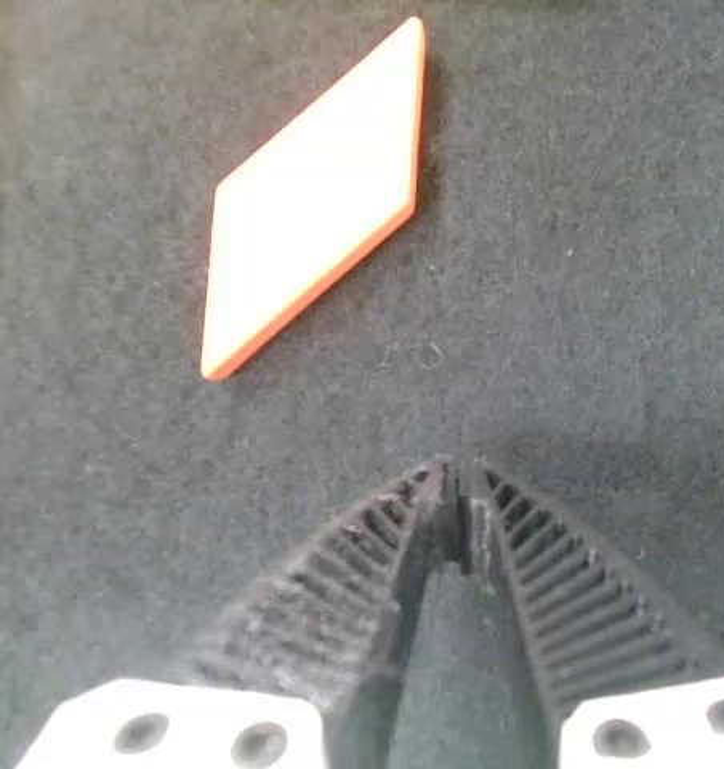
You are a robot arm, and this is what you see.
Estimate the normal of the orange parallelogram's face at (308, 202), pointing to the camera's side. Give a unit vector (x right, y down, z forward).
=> x=-0.22, y=-0.08, z=-0.97
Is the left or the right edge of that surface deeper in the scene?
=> left
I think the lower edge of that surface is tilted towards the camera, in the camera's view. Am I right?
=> yes
